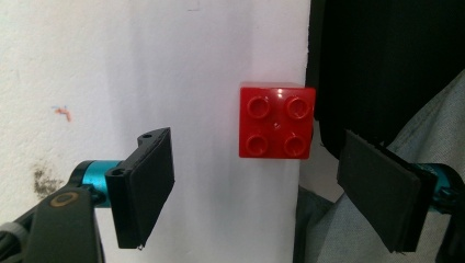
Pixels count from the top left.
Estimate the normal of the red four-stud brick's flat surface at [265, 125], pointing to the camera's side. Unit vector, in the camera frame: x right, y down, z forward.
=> x=-0.03, y=0.18, z=-0.98
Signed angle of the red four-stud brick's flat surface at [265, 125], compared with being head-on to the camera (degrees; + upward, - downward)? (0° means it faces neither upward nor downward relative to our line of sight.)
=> -9
